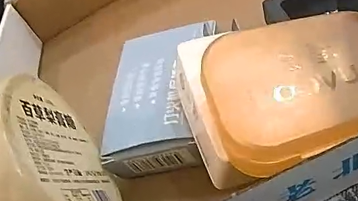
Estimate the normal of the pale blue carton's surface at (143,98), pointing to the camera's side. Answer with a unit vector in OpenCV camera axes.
(-0.40, -0.60, -0.69)
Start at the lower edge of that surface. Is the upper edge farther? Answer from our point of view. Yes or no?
yes
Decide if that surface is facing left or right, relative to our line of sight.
left
